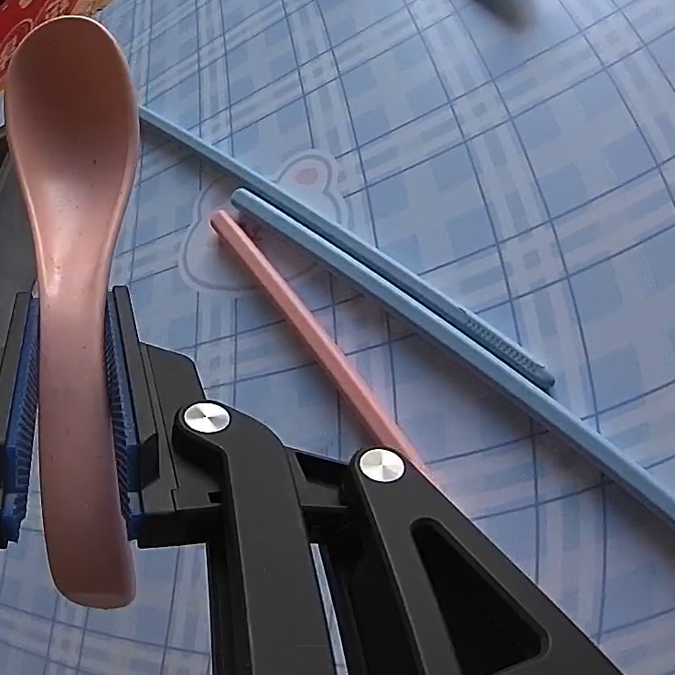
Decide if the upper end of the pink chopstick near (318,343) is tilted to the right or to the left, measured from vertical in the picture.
Left.
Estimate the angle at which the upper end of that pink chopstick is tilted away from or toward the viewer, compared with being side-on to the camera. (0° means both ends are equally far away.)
32° away.
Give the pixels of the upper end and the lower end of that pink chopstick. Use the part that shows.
(214,212) and (414,475)
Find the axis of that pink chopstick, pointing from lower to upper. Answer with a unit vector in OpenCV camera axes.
x=-0.56, y=-0.68, z=0.48
